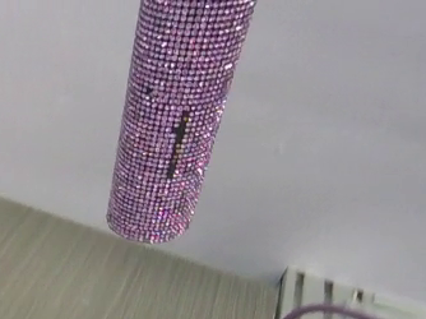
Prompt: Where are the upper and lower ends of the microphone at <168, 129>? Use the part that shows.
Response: <191, 0> and <148, 243>

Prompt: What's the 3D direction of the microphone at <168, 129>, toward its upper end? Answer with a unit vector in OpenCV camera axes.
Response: x=0.16, y=-0.89, z=-0.43

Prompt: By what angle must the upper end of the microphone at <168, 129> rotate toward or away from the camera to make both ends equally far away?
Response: turn it 24 degrees away from the camera

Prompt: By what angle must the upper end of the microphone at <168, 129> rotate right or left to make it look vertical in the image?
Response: turn it 10 degrees left

